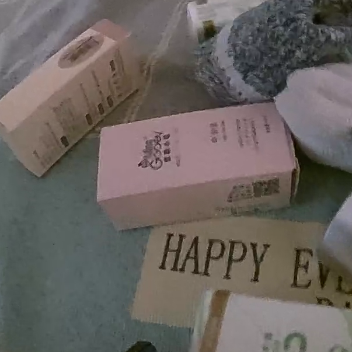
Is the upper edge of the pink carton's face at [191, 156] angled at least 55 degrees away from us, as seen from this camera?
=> no
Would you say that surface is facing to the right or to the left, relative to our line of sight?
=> to the left
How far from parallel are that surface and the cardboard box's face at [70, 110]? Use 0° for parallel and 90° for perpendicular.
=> 86 degrees
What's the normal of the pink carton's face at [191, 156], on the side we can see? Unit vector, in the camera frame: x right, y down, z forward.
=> x=-0.20, y=-0.54, z=-0.82
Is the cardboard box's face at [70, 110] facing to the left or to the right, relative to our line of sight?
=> to the right
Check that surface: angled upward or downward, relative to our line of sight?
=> downward
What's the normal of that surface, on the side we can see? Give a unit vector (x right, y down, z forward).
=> x=0.73, y=0.53, z=-0.44
